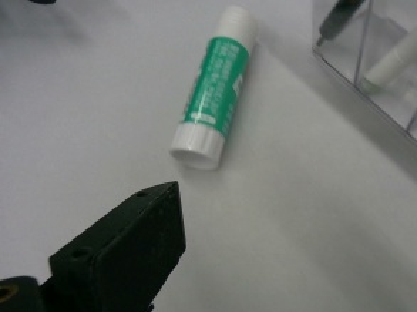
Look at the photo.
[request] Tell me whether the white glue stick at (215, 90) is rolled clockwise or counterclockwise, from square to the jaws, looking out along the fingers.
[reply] Clockwise.
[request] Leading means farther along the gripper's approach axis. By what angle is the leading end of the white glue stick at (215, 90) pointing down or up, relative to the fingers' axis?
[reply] 53° up.
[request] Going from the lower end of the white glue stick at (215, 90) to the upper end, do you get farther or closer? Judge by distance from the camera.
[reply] Farther.
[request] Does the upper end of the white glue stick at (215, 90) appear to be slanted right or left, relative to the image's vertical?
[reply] Right.
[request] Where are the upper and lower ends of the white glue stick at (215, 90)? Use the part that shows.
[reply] (243, 9) and (189, 166)
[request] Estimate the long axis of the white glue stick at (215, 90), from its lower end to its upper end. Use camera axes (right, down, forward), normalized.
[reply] (0.29, -0.91, 0.31)
